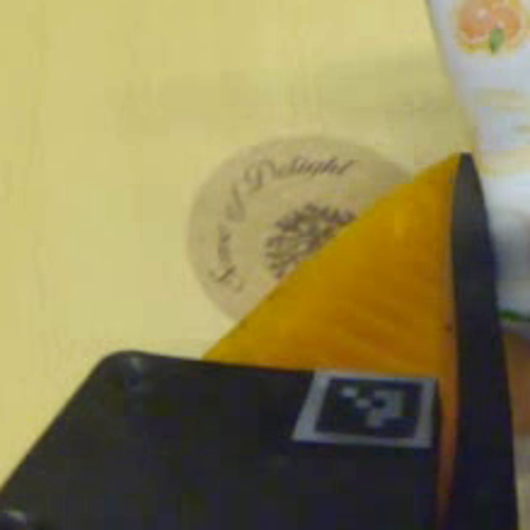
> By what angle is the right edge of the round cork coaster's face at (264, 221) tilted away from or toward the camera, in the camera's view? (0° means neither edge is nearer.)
toward by 16°
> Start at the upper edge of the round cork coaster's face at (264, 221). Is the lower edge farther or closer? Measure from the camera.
closer
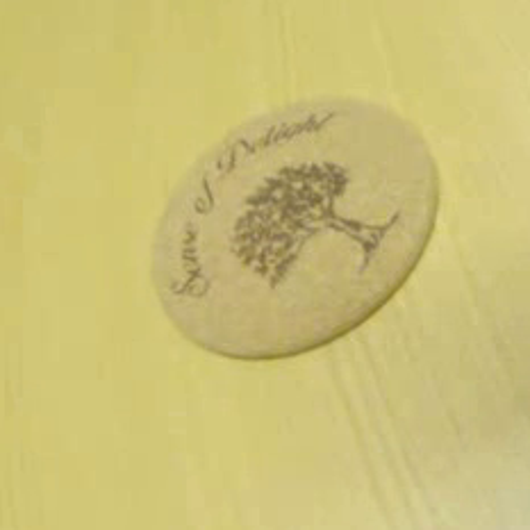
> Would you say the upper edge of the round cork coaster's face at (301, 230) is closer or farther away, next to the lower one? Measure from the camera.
farther away
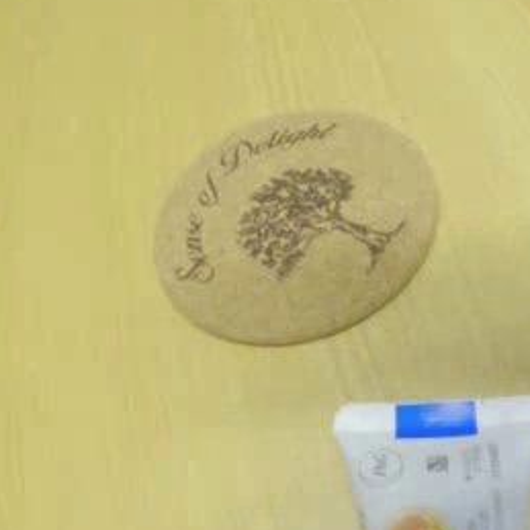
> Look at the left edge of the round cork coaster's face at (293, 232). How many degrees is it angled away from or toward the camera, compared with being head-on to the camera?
away by 17°
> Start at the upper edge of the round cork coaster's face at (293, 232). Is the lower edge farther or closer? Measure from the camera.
closer
